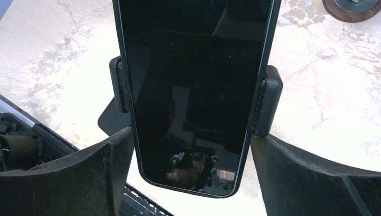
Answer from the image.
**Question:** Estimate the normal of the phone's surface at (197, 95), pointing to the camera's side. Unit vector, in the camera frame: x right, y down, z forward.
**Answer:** [-0.20, 0.47, -0.86]

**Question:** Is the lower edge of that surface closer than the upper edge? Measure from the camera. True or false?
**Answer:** False.

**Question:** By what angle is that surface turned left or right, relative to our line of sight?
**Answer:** 11 degrees left.

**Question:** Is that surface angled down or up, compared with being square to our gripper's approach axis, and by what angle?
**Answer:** 22 degrees up.

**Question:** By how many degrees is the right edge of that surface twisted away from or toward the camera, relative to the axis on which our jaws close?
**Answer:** 11 degrees toward.

